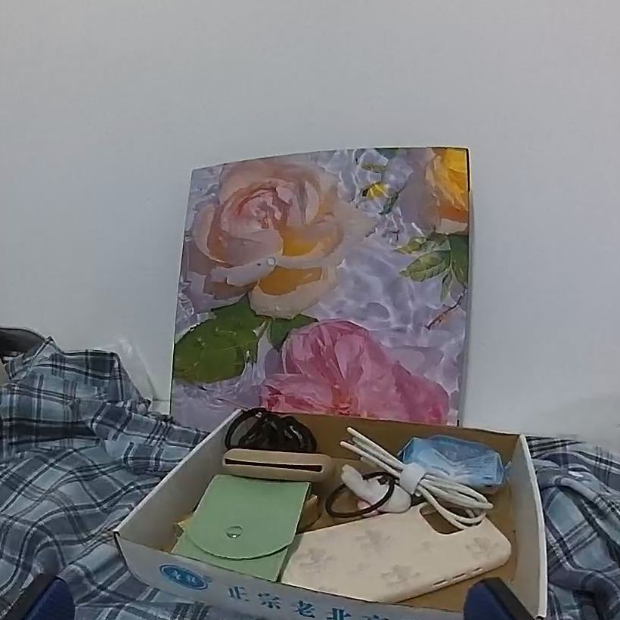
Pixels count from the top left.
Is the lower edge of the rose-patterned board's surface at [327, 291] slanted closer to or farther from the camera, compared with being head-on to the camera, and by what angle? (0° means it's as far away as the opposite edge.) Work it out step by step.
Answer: Normal (right, down, forward): x=-0.34, y=-0.15, z=-0.93
Result: Closer to the camera by 12°.
